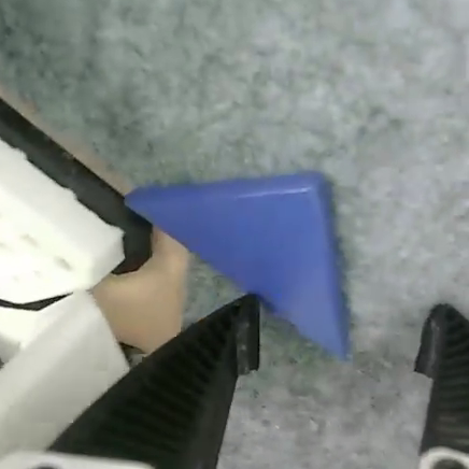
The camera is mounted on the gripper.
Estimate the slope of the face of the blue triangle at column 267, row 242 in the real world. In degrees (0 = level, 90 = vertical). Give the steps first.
Normal (right, down, forward): [-0.40, 0.51, -0.76]
Up: [-0.39, 0.47, -0.79]
Result: 3 degrees
